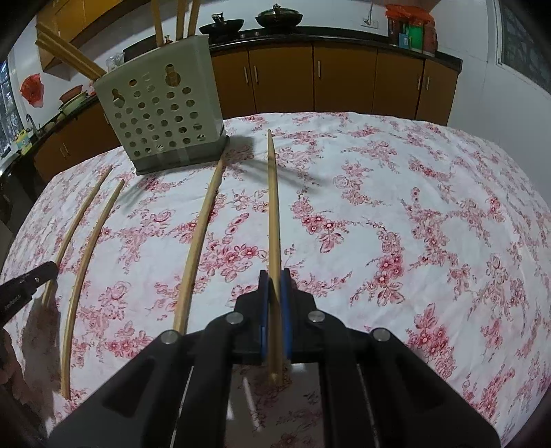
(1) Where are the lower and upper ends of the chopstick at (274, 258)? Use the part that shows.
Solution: (277, 385) and (271, 129)
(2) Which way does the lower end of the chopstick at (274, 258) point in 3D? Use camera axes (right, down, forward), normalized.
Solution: x=0.02, y=0.76, z=-0.65
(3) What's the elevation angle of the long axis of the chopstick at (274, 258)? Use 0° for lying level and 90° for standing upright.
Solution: 0°
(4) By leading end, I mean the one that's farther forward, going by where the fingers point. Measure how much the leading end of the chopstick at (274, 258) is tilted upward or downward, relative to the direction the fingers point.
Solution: 35° up
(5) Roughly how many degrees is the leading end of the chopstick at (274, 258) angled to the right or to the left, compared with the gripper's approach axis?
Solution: 1° left
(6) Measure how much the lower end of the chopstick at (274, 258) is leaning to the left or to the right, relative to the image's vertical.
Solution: 1° right
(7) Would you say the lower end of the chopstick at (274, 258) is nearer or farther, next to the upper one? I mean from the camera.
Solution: nearer
